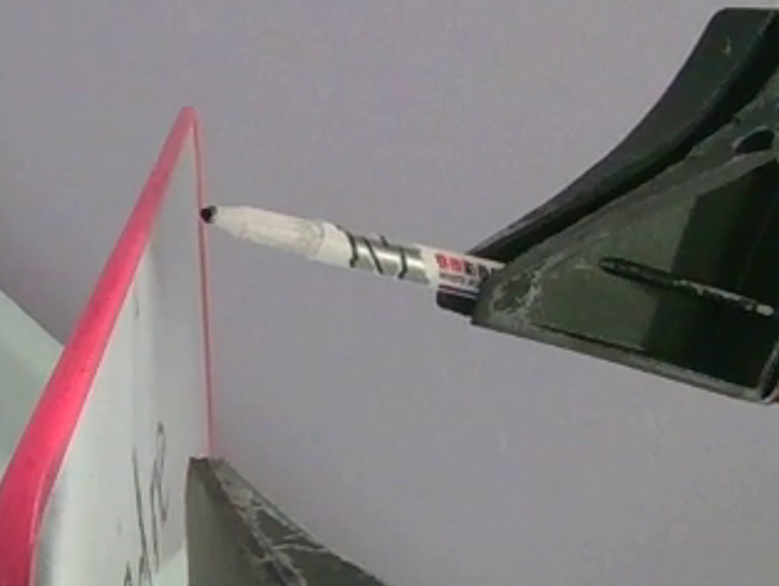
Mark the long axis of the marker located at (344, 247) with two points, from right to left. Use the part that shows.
(495, 283) and (201, 213)

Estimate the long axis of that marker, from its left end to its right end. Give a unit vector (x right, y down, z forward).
x=0.83, y=0.20, z=0.52

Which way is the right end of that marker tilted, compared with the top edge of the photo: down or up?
down

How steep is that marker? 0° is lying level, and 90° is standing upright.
20°

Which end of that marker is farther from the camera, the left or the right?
the right end

